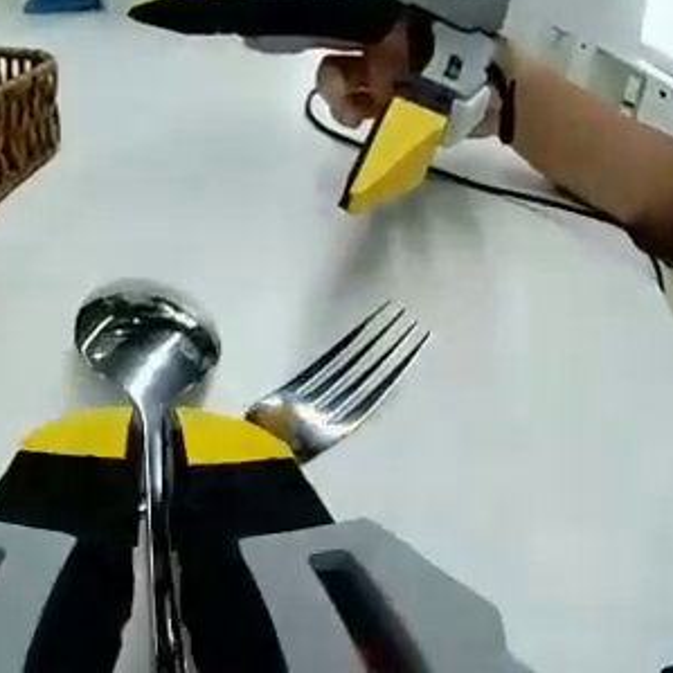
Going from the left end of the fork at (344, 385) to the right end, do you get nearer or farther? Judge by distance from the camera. Farther
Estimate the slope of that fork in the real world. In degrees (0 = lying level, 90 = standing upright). 1°
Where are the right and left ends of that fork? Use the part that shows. (413, 315) and (269, 449)
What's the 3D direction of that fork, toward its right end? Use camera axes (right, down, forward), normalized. x=0.57, y=-0.46, z=0.68
